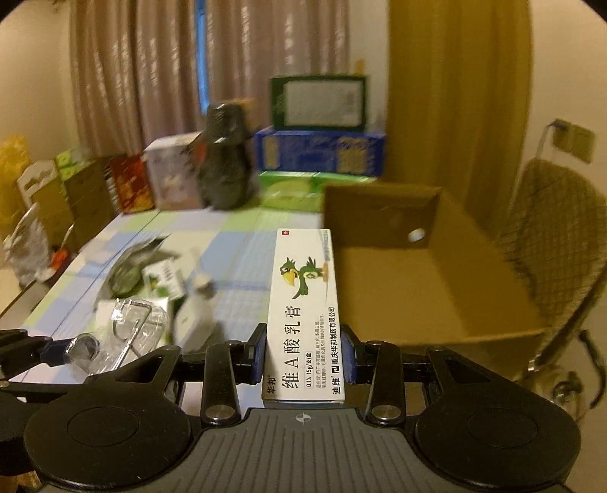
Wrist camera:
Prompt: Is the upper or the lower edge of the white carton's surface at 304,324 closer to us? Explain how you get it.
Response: Normal (right, down, forward): [0.01, -0.70, -0.71]
Result: the lower edge

